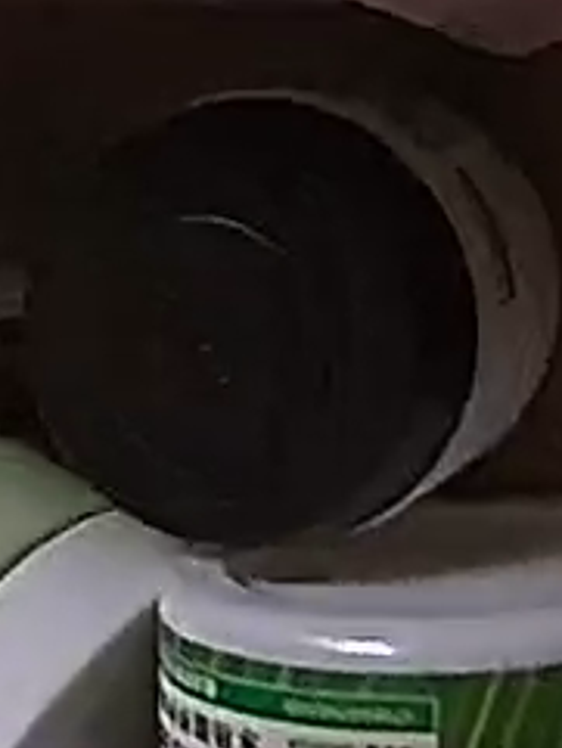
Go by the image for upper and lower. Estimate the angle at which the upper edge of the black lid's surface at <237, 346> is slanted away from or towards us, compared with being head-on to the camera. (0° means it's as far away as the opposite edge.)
5° towards us
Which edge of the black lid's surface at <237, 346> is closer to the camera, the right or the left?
the right edge
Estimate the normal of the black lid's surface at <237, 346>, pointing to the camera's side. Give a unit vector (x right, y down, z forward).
x=-0.44, y=0.09, z=-0.90
